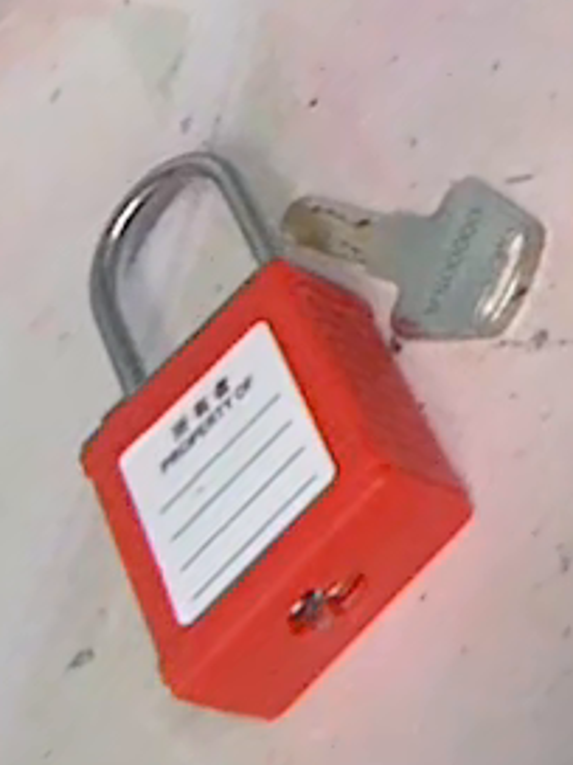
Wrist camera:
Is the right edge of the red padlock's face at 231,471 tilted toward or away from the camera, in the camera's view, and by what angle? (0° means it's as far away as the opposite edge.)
45° toward the camera

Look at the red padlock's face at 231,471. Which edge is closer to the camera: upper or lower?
the lower edge

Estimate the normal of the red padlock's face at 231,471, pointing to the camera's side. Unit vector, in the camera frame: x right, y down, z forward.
[-0.66, -0.31, -0.68]

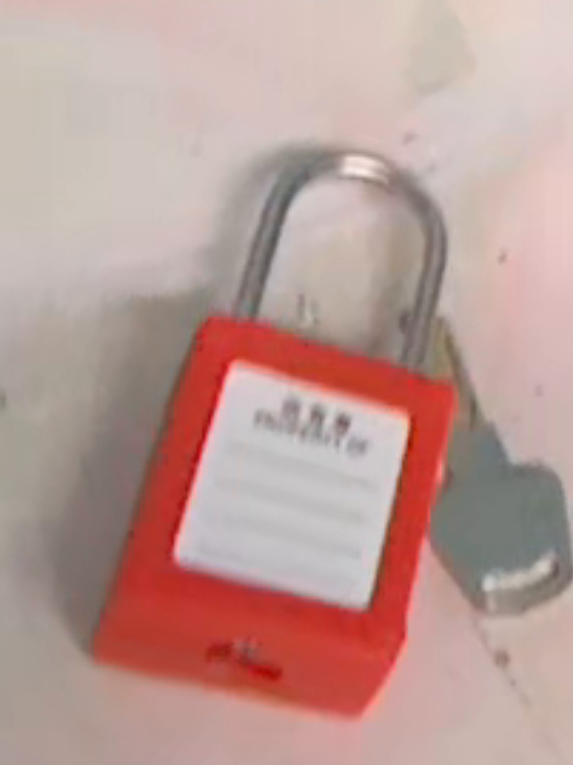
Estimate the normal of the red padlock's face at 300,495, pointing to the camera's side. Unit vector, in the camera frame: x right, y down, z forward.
[0.22, -0.48, -0.85]

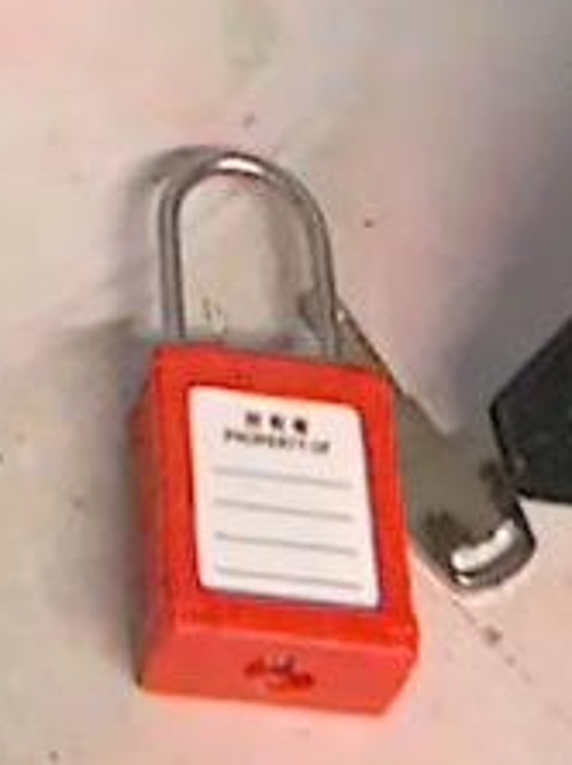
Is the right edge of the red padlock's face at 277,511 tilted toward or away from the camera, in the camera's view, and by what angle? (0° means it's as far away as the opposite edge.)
17° away from the camera

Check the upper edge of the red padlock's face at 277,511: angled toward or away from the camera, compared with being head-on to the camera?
away from the camera

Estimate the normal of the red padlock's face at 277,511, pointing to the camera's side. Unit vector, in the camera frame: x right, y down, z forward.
[0.26, -0.50, -0.83]

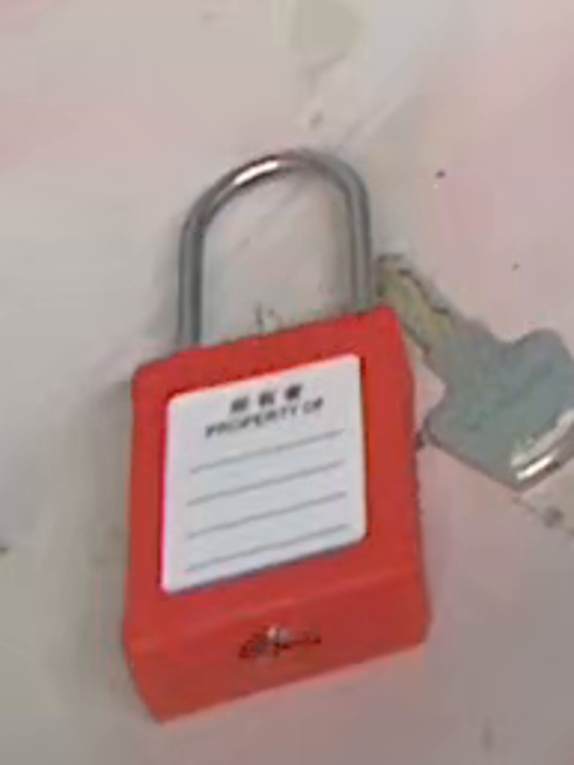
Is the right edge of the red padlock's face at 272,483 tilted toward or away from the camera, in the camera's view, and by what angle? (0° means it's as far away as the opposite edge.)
14° toward the camera

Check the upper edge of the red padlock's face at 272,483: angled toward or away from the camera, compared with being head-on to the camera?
away from the camera

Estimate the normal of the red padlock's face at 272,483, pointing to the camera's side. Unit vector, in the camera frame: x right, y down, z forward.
[-0.21, -0.56, -0.80]

